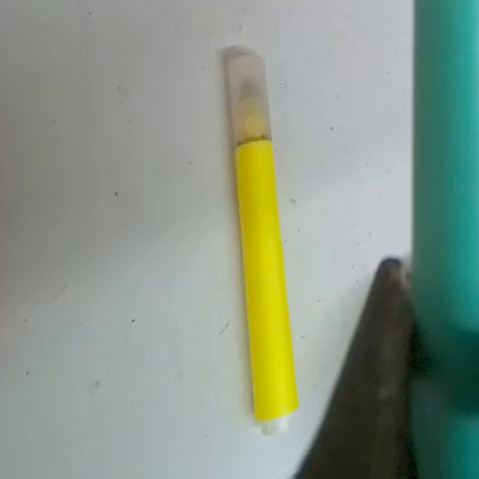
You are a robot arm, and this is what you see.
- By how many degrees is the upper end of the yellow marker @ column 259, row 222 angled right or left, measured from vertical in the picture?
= 5 degrees left.
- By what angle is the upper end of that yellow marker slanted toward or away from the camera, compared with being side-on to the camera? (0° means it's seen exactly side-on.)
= 3 degrees away.
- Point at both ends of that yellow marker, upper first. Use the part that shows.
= column 244, row 47 and column 277, row 431
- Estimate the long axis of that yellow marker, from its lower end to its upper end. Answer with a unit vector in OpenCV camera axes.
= x=-0.15, y=-0.99, z=0.03
